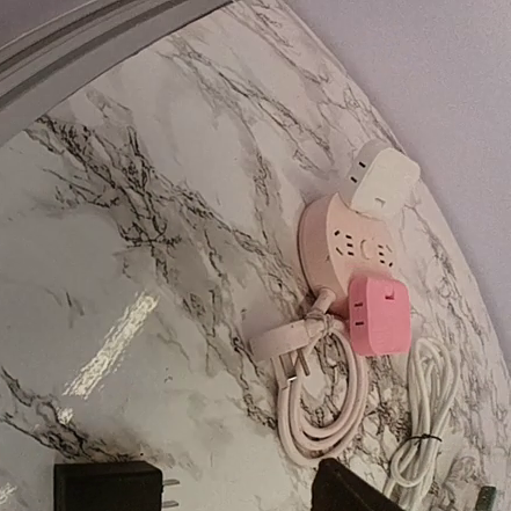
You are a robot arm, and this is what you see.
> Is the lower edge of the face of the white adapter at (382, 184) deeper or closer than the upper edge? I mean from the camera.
Deeper.
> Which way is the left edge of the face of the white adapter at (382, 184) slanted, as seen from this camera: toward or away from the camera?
Toward.
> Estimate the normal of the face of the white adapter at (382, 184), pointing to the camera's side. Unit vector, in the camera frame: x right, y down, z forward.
[0.41, 0.63, -0.66]
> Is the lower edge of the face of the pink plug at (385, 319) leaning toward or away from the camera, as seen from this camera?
Toward.
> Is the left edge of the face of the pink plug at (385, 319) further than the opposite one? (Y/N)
N
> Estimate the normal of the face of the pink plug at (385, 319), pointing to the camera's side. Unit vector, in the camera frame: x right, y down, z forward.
[0.64, -0.21, -0.74]
